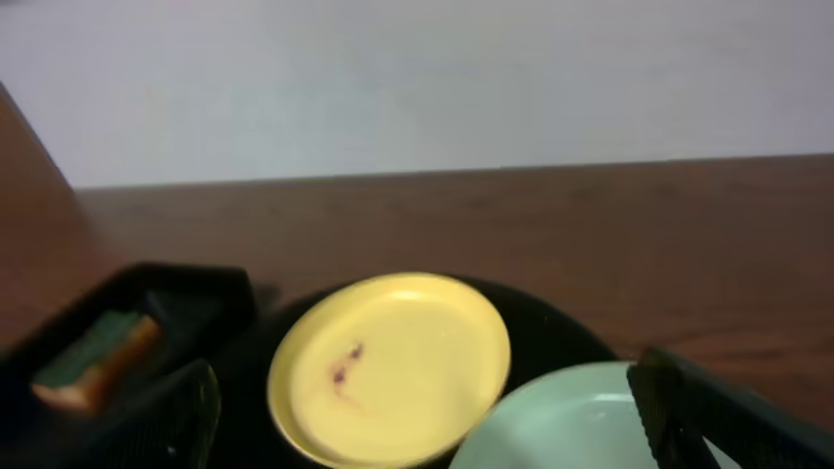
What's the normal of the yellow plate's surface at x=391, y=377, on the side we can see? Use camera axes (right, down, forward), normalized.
(-0.16, -0.83, -0.54)
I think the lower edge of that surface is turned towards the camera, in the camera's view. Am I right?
Yes.
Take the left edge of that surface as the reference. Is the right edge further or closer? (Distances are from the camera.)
Closer.
